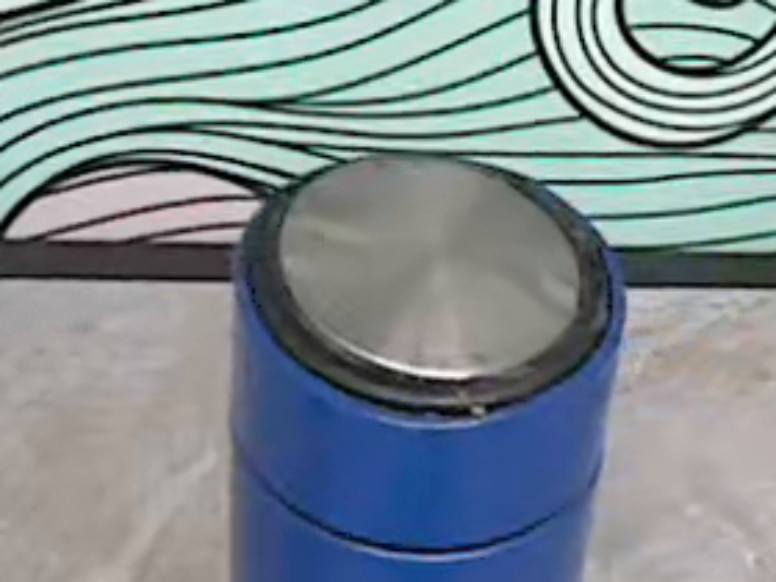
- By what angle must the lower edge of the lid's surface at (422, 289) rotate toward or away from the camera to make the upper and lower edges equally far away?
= Turn it away from the camera by 43 degrees.
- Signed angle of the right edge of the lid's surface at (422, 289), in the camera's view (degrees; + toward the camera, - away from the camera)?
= -7
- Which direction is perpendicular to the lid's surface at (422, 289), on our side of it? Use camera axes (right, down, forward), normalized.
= [0.08, -0.68, -0.73]
